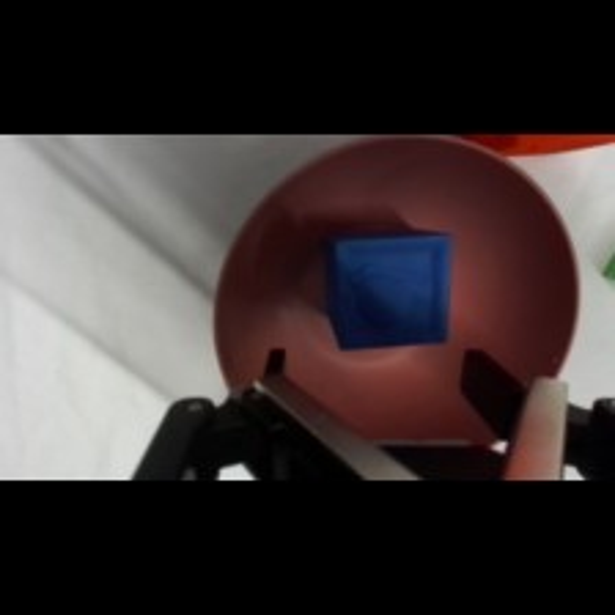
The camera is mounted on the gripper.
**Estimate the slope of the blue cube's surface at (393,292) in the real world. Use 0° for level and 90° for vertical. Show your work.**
Normal (right, down, forward): [0.01, 0.25, -0.97]
Up: [0.04, 0.27, -0.96]
Result: 2 degrees

